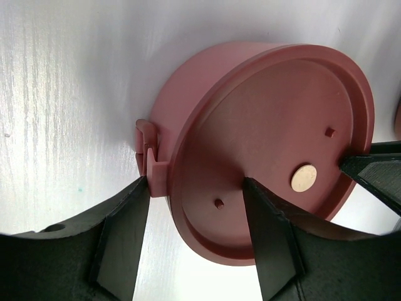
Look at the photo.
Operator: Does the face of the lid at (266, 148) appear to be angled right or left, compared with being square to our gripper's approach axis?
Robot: Right
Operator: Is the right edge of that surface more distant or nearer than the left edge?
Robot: More distant
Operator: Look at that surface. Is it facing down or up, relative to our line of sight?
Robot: Down
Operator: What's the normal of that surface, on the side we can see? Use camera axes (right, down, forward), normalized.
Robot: x=0.39, y=0.40, z=-0.83
